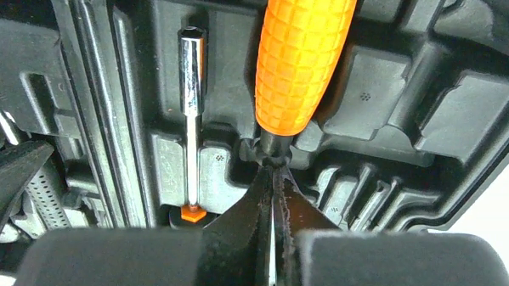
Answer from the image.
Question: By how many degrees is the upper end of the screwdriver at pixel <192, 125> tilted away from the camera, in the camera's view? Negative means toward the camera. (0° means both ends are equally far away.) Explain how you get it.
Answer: Ends: upper <192, 27>; lower <193, 222>
Axis, lower to upper (right, down, forward): [0.11, -0.74, -0.67]
Result: -43

